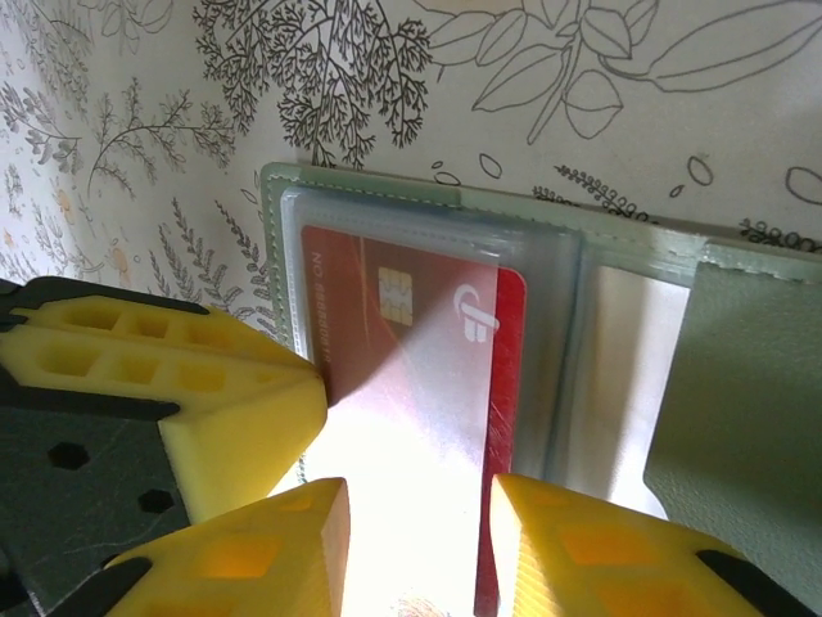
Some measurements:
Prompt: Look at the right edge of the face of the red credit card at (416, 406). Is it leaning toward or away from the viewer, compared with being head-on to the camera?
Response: Toward the viewer

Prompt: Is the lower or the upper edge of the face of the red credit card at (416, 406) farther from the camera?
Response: The lower edge

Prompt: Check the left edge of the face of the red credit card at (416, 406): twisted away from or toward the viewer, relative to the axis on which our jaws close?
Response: Away from the viewer

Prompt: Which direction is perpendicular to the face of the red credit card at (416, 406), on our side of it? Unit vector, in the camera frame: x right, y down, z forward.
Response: x=-0.64, y=0.32, z=-0.70

